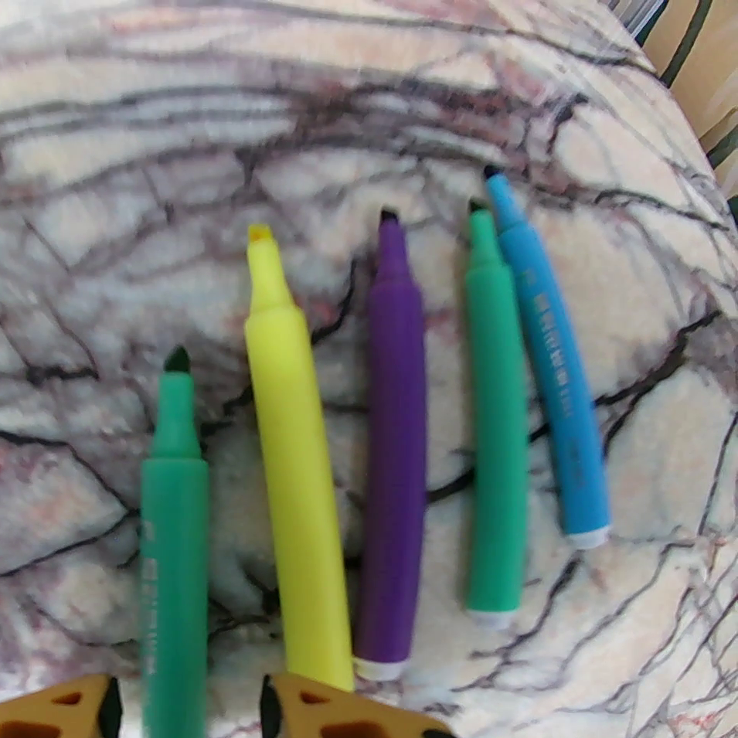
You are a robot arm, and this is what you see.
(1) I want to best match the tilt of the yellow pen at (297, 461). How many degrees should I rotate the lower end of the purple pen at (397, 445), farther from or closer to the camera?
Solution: turn it 5° farther from the camera
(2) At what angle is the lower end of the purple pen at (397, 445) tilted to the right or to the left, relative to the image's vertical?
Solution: 1° left
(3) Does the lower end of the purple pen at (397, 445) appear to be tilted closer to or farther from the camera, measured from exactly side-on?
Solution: closer
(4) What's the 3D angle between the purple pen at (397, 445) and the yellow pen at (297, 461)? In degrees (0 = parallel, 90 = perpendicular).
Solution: 11°
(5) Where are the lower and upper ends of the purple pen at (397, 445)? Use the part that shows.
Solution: (377, 680) and (385, 208)
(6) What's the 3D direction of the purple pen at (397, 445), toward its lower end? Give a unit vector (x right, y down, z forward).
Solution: [0.01, 0.96, -0.28]
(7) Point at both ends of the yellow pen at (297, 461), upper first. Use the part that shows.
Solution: (257, 225) and (321, 694)
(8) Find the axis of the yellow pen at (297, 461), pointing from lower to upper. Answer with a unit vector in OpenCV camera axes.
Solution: [-0.19, -0.96, 0.21]
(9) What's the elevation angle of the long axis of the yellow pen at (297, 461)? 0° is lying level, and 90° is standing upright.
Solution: 1°
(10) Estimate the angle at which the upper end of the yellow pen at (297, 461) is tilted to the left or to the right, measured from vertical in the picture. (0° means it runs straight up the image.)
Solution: 8° left
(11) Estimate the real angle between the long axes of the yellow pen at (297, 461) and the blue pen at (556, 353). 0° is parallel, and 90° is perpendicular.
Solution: 3°
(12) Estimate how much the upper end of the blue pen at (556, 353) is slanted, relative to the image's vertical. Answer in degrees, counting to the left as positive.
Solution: 15
